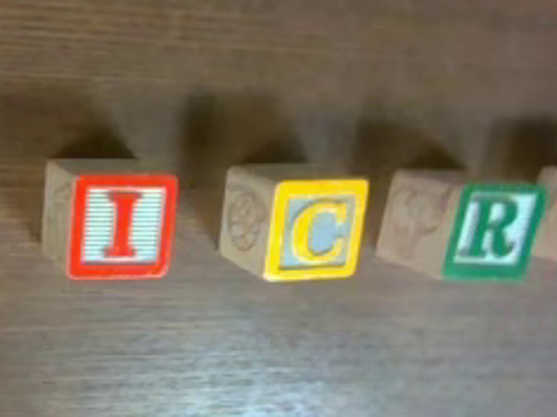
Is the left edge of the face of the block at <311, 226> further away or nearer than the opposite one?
Nearer

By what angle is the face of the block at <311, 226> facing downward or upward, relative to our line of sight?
16 deg down

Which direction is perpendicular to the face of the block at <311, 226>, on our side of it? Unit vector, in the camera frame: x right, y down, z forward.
(0.50, 0.21, -0.84)

